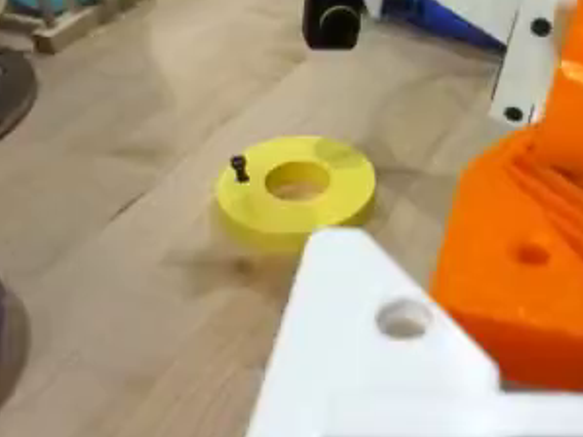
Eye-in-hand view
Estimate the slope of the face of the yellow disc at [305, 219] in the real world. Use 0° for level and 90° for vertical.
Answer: 0 deg
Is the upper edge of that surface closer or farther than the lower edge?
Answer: Farther
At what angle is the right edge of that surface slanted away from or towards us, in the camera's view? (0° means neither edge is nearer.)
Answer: Towards us by 6 deg
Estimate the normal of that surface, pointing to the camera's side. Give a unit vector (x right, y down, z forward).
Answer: (-0.08, -0.74, -0.66)
